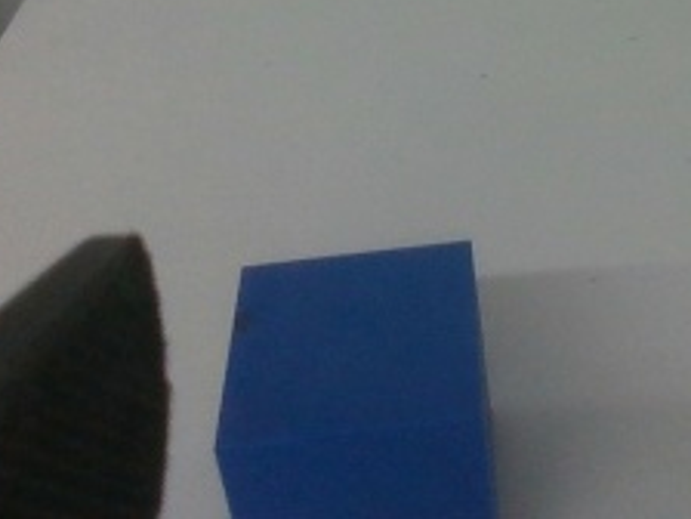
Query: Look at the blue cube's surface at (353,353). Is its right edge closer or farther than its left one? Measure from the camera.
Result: Closer.
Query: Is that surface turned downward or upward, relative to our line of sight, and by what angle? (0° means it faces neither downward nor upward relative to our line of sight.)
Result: Upward by 47°.
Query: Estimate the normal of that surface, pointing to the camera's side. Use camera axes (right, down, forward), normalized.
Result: (-0.13, -0.76, -0.63)
